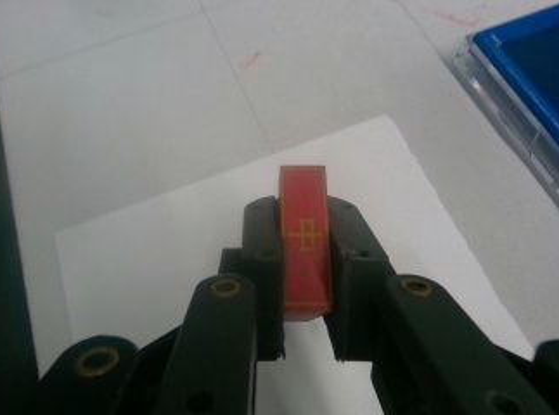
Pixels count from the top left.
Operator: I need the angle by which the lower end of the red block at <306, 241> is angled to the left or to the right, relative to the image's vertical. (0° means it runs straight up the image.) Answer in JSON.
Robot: {"direction": "right", "degrees": 3}
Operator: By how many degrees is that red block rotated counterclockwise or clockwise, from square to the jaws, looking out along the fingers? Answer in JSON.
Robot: {"direction": "none", "degrees": 0}
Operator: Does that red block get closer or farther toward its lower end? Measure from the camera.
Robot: closer
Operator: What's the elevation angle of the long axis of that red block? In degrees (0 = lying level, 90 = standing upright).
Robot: 2°
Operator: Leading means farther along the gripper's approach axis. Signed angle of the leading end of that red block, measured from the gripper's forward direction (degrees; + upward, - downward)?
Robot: 48
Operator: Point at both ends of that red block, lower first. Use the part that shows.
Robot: <309, 319> and <303, 165>
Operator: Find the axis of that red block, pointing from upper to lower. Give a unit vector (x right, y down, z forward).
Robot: [0.01, 0.92, -0.40]
